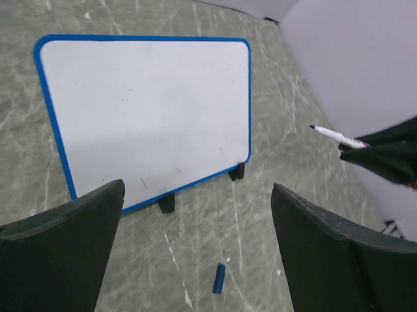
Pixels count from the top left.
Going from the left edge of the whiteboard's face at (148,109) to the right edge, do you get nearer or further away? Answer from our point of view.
further away
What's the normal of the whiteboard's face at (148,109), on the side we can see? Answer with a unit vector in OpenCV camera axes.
(0.64, 0.23, -0.74)
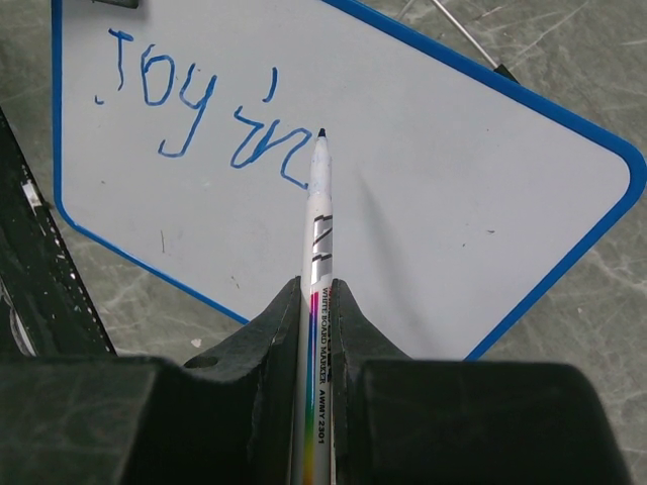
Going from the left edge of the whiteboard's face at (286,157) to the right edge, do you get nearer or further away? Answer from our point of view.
nearer
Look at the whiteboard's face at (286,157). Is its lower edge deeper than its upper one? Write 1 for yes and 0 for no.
1
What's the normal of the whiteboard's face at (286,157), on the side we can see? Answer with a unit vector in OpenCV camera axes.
(-0.24, 0.49, -0.83)
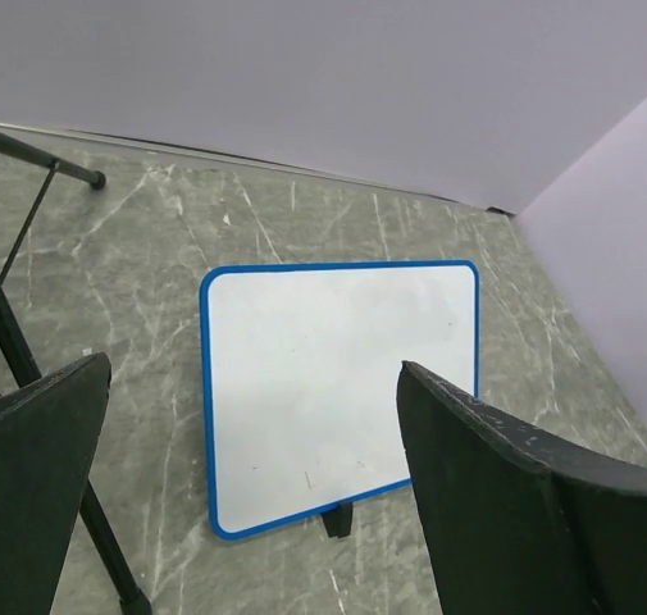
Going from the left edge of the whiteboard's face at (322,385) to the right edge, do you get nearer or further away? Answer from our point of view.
further away
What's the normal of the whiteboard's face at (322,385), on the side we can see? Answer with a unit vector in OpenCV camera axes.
(0.57, 0.05, -0.82)
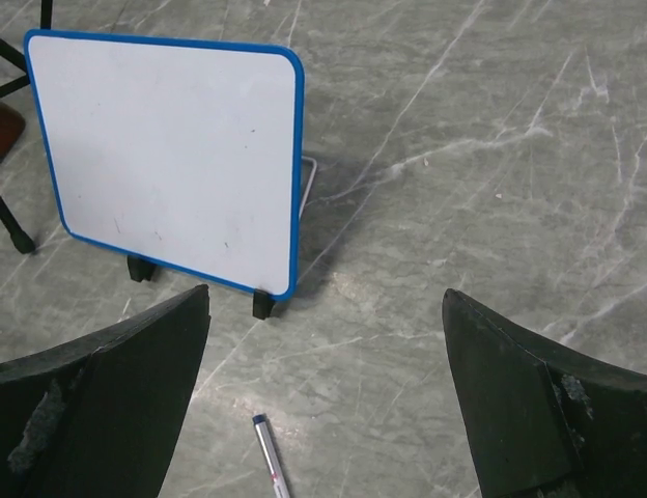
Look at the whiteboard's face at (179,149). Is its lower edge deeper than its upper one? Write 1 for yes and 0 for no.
1
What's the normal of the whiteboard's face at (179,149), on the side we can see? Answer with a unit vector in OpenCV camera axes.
(-0.42, 0.36, -0.84)
